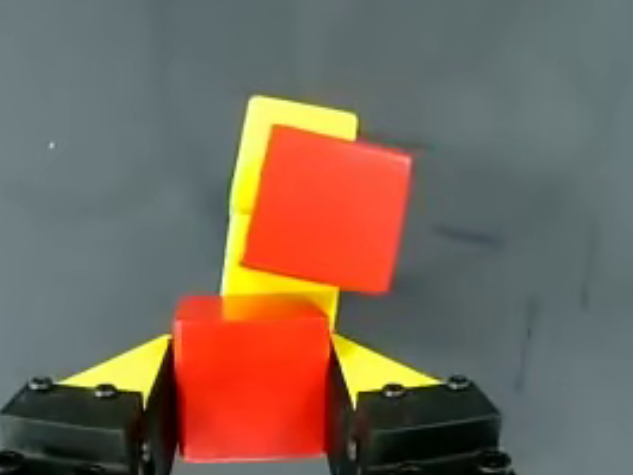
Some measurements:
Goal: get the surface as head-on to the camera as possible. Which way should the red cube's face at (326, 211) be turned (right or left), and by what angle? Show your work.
Normal (right, down, forward): [0.13, 0.00, -0.99]
Result: Turn it 9 degrees left.
